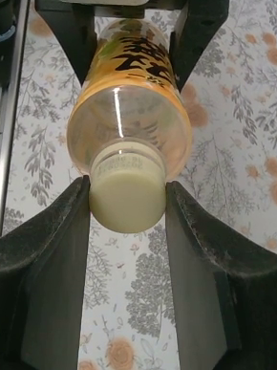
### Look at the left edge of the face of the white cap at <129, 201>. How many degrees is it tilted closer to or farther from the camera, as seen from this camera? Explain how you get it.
Normal (right, down, forward): (0.06, 0.53, -0.84)
Result: closer by 3°

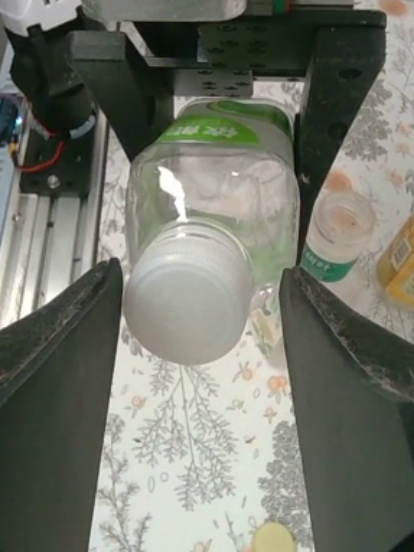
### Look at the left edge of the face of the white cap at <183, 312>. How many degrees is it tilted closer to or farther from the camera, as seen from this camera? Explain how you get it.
Normal (right, down, forward): (-0.08, 0.47, -0.88)
Result: farther by 8°

